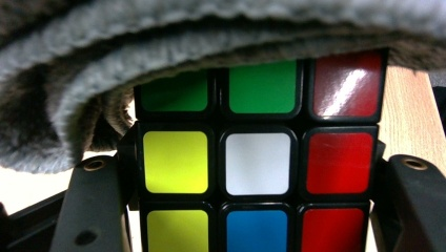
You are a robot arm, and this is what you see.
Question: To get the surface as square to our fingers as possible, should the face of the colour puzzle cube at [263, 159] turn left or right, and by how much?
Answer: Turn it right by 1°

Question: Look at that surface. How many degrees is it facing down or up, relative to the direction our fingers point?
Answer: Up by 10°

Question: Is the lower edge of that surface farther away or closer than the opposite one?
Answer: Farther away

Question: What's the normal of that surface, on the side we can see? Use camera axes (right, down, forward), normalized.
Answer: (-0.02, 0.14, -0.99)

